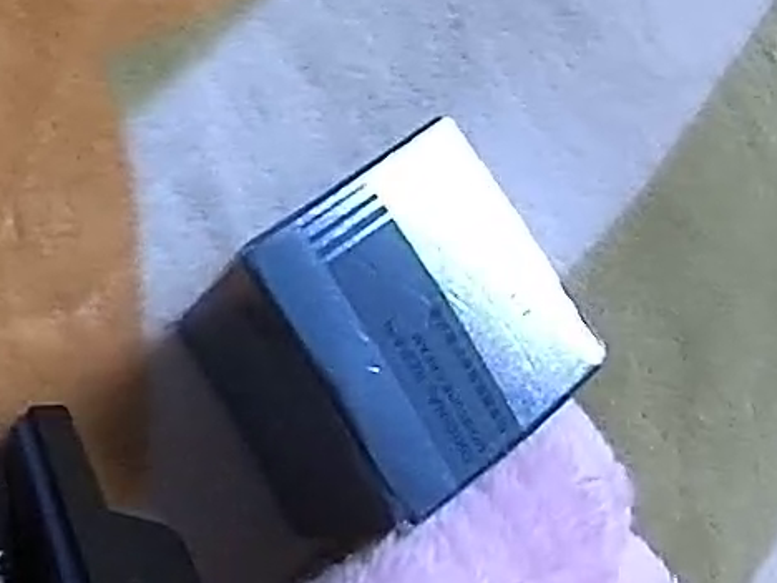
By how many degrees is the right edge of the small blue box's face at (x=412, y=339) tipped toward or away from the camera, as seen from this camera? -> Away by 26 degrees.
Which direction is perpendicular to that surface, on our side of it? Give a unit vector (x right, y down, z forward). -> [0.40, -0.22, -0.89]
